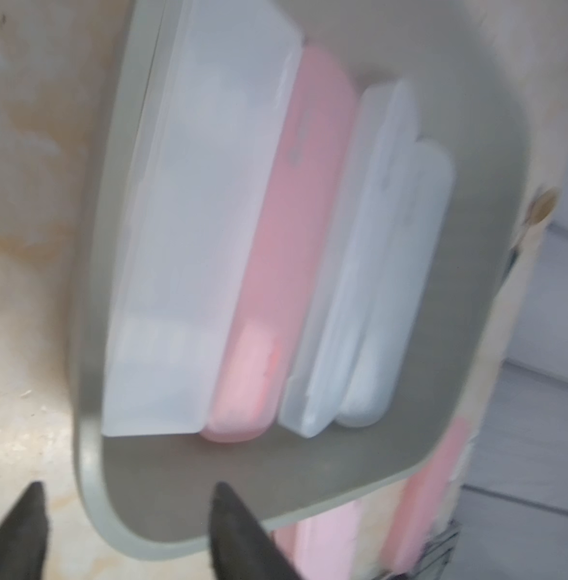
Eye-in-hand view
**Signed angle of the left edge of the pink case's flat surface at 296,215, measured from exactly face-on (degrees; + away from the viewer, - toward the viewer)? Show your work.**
Normal (right, down, forward): x=0.80, y=0.18, z=-0.57
Result: -55

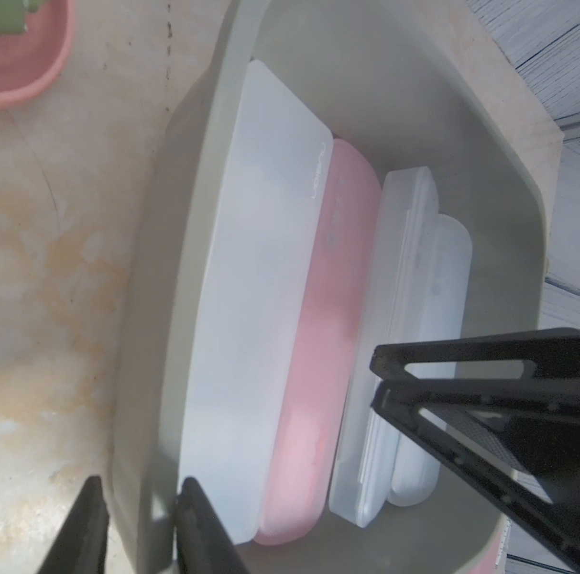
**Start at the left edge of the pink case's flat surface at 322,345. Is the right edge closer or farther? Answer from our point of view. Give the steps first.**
Normal (right, down, forward): x=0.85, y=0.07, z=-0.53
Result: farther

